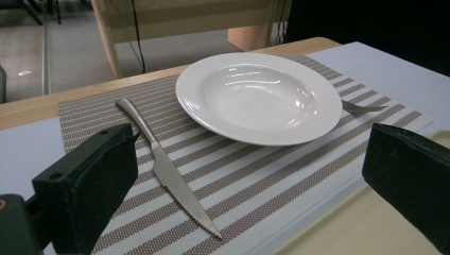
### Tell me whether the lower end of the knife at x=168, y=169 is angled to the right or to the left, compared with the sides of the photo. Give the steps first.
Ends: lower x=214, y=243; upper x=123, y=96
Result: right

